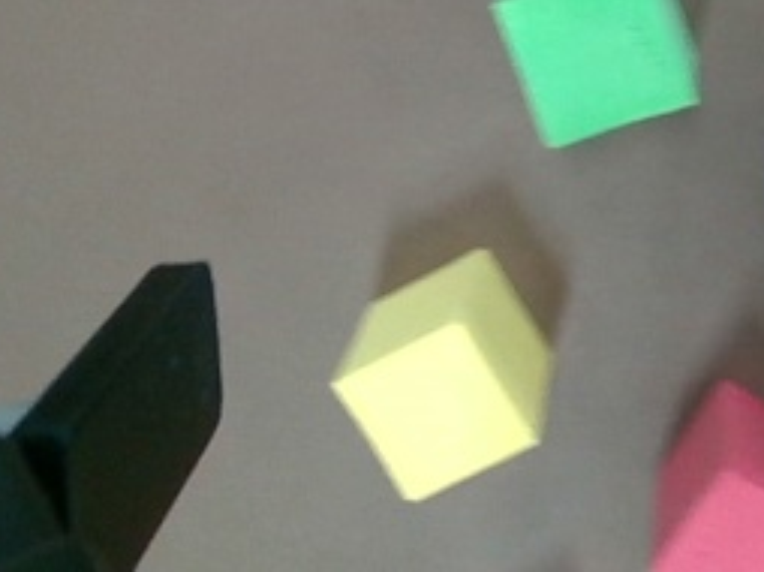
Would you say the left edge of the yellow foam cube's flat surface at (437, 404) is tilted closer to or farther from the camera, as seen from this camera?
Farther
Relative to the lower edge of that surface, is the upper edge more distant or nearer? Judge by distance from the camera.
Nearer
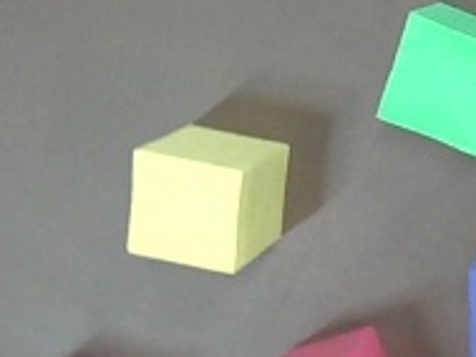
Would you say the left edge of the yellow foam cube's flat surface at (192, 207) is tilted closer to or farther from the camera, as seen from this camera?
Farther
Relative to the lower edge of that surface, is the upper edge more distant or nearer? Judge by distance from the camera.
Nearer
